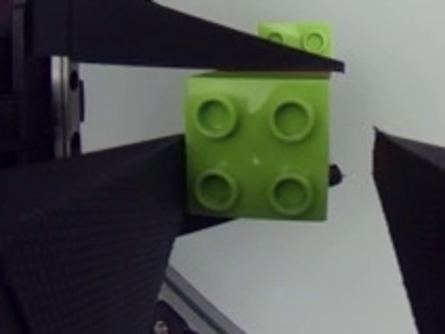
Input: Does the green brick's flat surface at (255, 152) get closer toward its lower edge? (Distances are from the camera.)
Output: No.
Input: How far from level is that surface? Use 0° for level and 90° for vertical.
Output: 32 degrees.
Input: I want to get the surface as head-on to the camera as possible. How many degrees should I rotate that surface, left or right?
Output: Turn it right by 7 degrees.
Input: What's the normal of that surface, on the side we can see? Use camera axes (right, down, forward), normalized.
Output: x=-0.19, y=0.24, z=-0.95
